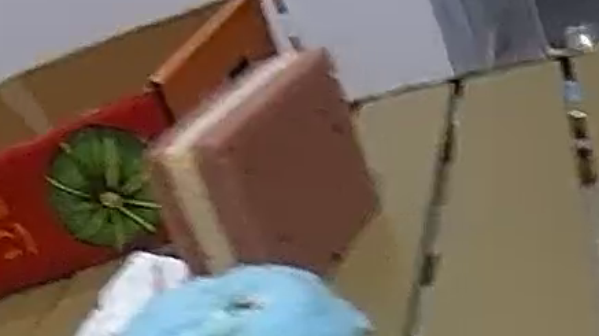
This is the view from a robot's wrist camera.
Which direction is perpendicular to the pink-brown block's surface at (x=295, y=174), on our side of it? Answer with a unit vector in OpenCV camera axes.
x=0.86, y=-0.13, z=-0.50

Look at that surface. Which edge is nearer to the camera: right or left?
Left

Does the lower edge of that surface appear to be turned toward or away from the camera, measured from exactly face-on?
Toward

